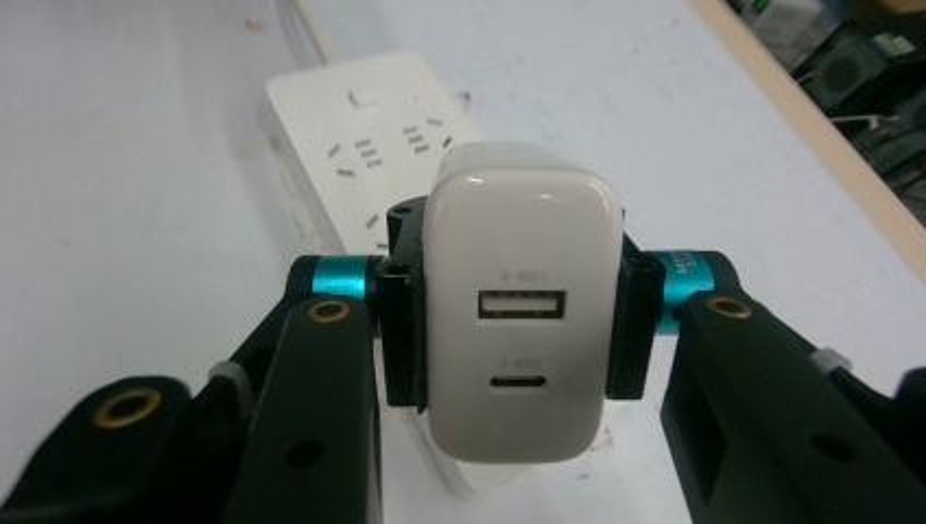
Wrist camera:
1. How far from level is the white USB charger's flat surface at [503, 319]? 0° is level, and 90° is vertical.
47 degrees
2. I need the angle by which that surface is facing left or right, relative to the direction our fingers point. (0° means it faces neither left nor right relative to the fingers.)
left by 1 degree
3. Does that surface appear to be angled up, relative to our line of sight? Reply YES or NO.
NO
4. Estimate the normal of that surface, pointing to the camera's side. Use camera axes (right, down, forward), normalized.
[-0.01, 0.30, -0.96]
